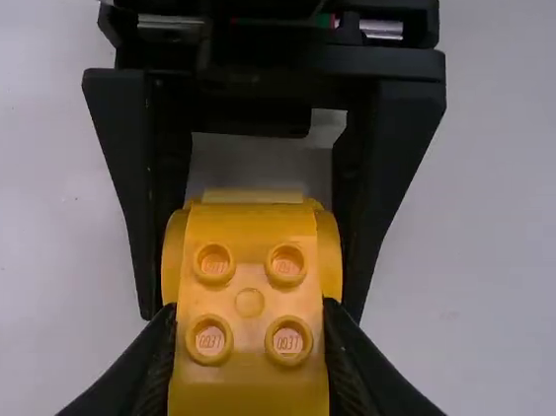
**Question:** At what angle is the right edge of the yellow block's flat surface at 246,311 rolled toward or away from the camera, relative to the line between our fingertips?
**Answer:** 0°.

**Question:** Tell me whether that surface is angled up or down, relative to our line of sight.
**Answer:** Up.

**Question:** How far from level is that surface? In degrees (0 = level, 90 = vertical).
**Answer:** 2°.

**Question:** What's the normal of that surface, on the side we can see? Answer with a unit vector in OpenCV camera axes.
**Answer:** (0.06, -0.40, -0.91)

